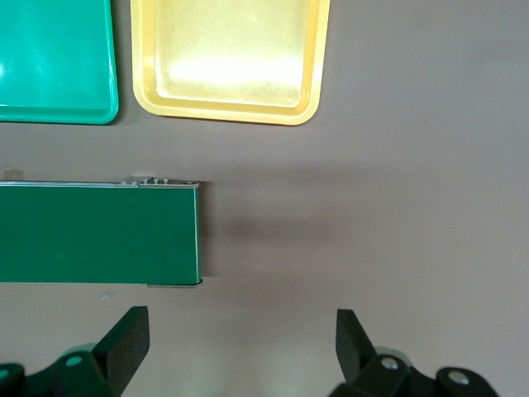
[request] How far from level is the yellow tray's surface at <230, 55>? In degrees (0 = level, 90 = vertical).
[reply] 0°.
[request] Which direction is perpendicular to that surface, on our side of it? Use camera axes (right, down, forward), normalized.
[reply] [0.00, 0.26, -0.97]
